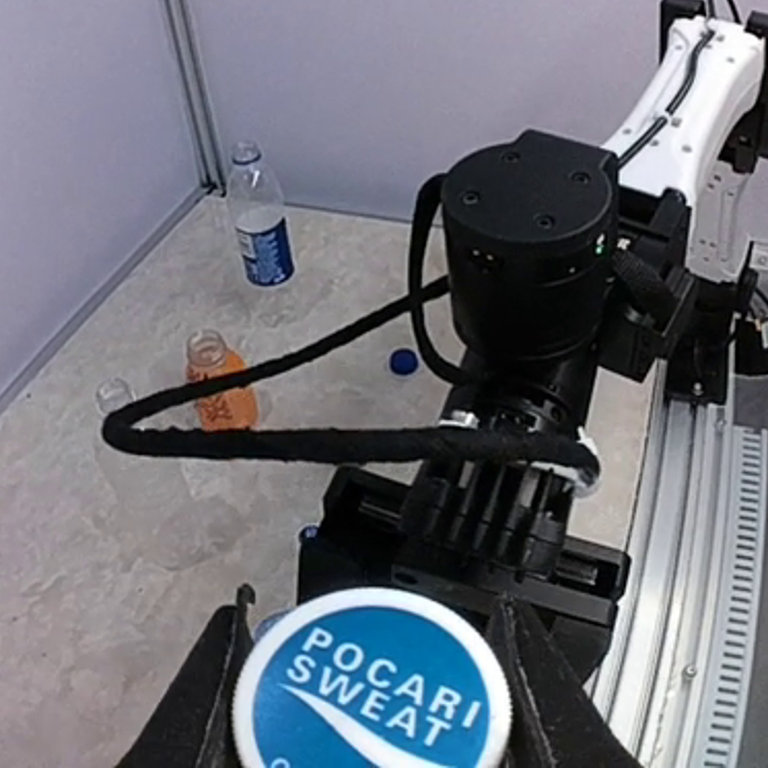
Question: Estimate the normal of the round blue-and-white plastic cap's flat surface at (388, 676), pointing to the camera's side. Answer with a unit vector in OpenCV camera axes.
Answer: [0.00, -0.66, -0.75]

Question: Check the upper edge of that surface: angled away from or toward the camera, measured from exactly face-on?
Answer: away

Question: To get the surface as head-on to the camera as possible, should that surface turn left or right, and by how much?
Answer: 0 degrees

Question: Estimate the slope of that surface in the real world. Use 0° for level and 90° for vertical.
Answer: 5 degrees

